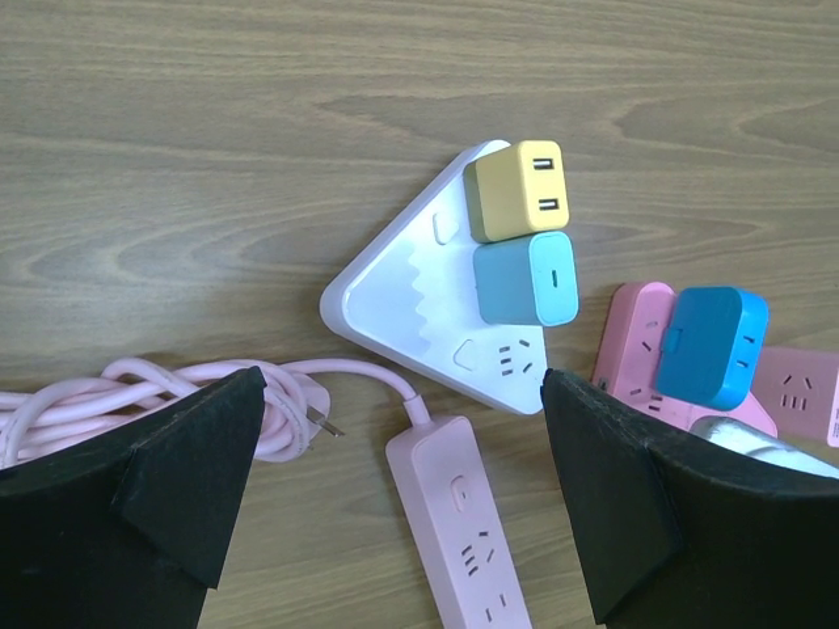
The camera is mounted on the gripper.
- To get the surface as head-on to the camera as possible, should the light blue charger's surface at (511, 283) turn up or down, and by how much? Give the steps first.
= Normal (right, down, forward): [-0.83, 0.17, -0.53]
Result: Turn it up by 12 degrees
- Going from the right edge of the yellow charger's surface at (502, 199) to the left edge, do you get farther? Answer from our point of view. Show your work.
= Normal (right, down, forward): [-0.84, 0.19, -0.50]
Result: Yep
